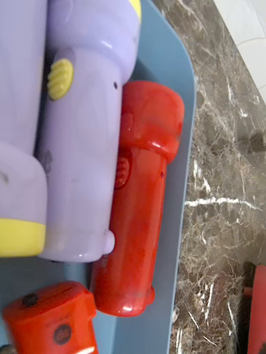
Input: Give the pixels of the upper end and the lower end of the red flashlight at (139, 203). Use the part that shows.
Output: (161, 84) and (118, 315)
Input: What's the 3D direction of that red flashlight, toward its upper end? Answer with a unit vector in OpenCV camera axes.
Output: (0.20, -0.97, 0.17)
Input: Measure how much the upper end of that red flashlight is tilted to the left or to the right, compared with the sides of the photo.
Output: 11° to the right.
